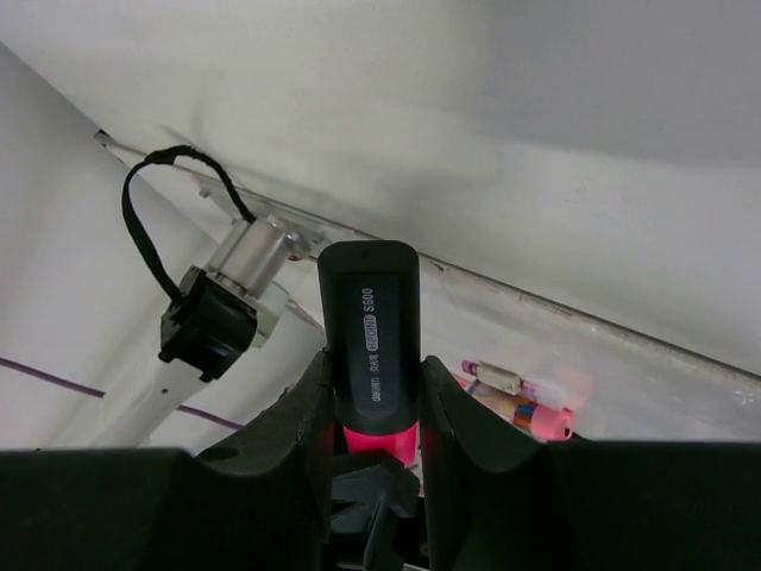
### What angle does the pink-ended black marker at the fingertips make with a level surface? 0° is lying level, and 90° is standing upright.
31°

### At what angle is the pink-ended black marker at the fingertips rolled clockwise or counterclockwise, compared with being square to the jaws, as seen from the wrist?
1° CCW

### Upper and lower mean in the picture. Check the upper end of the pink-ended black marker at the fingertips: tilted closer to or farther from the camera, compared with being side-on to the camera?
closer

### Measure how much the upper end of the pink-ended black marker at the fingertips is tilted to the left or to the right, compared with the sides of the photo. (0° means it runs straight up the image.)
3° left

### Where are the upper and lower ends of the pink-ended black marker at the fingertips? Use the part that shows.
x=369, y=241 and x=380, y=465

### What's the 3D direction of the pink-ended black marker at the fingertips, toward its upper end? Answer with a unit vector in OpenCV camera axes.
(-0.03, -0.82, -0.57)

